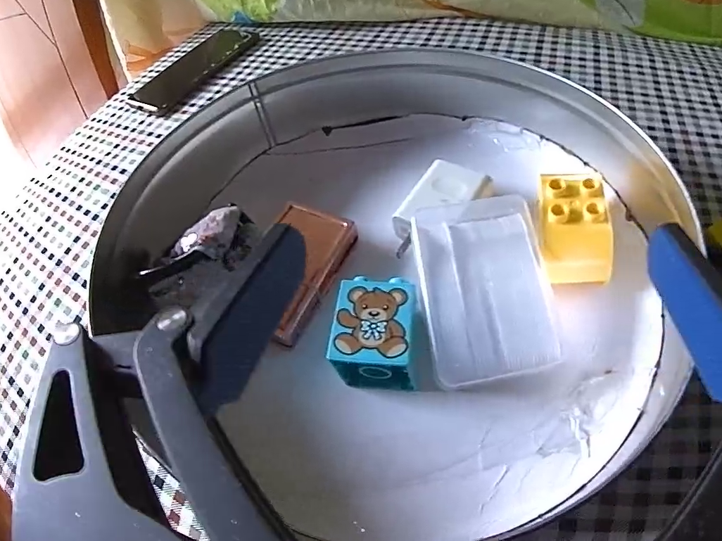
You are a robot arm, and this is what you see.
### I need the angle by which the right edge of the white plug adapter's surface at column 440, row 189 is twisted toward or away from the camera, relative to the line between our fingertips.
2° toward

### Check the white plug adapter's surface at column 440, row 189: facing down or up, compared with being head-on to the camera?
up

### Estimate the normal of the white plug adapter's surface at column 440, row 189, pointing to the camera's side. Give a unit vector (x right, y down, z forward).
x=-0.20, y=-0.55, z=-0.81

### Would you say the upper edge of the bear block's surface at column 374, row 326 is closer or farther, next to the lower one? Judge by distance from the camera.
farther

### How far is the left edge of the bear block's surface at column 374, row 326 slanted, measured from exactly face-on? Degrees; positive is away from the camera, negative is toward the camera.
11

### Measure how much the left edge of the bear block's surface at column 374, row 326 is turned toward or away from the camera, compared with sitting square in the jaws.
1° away

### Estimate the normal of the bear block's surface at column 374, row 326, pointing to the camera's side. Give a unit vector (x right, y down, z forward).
x=-0.18, y=-0.56, z=-0.81

